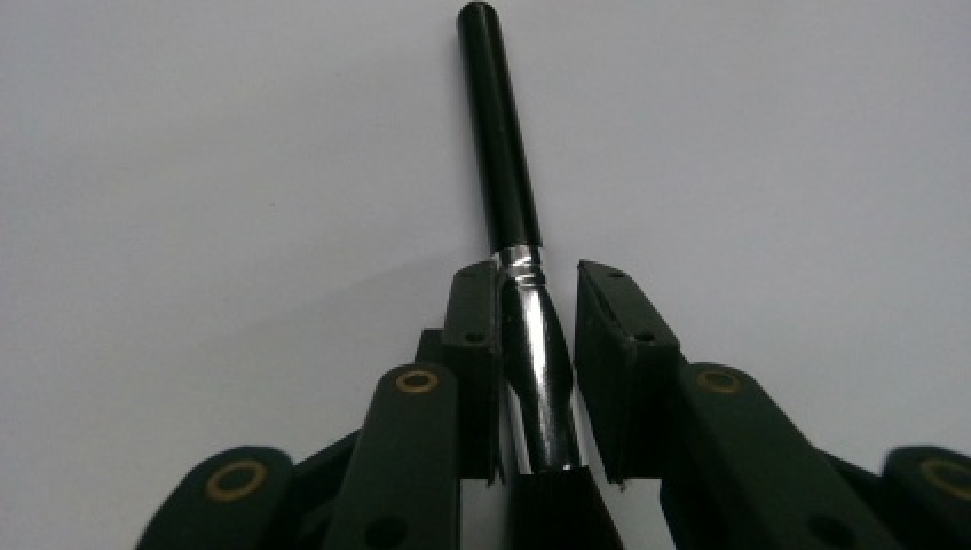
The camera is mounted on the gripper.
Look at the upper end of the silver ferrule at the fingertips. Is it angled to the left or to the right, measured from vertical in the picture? Left.
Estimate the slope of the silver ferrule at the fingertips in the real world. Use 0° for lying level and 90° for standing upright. 3 degrees.
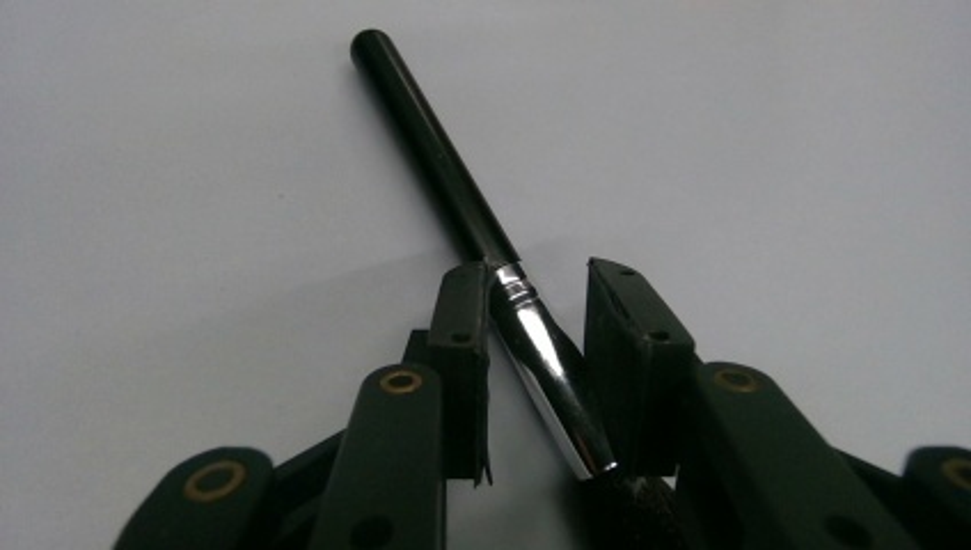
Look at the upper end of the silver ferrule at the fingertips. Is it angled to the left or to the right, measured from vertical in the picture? Left.
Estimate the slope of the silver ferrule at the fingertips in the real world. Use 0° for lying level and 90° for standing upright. 1 degree.
